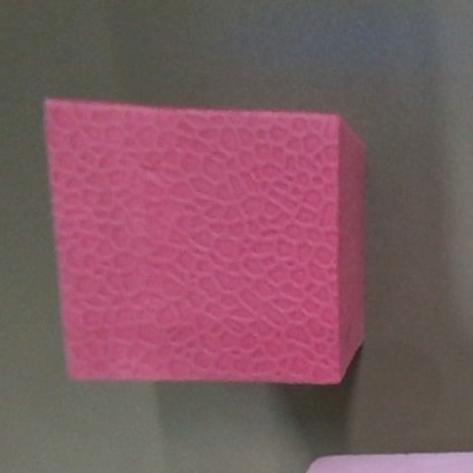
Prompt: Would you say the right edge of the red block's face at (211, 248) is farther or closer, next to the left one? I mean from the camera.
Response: closer

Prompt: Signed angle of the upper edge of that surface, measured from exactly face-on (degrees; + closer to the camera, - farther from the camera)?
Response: 0

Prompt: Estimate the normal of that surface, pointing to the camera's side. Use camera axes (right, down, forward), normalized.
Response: x=-0.27, y=-0.02, z=-0.96

